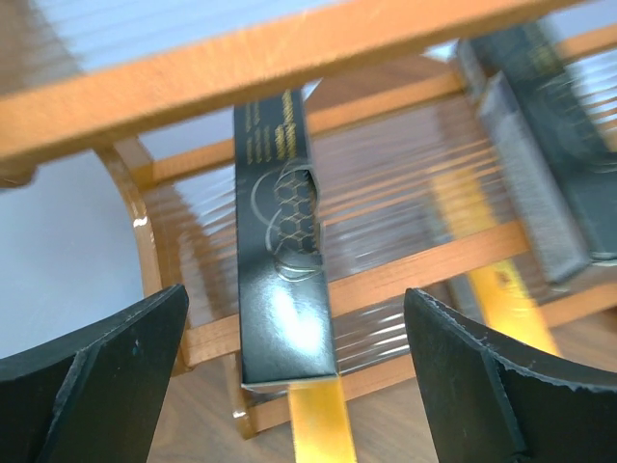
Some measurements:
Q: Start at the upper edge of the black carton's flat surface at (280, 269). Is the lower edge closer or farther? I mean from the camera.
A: Closer.
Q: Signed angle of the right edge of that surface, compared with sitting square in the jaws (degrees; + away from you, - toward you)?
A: -4
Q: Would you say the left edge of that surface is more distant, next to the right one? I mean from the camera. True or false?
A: True.
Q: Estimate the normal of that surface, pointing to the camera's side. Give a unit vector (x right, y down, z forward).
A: (-0.07, -0.45, -0.89)
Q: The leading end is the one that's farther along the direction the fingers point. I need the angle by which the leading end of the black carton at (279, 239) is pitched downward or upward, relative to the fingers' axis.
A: 15° up.
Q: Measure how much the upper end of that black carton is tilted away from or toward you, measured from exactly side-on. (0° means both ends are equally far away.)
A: 31° away.
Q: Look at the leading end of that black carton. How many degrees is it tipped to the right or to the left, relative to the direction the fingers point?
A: 6° left.
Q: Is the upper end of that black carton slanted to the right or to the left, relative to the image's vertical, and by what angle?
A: 4° left.
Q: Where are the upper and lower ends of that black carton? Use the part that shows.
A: (268, 92) and (290, 388)
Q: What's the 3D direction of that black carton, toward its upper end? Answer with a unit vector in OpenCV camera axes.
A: (-0.10, -0.88, 0.46)
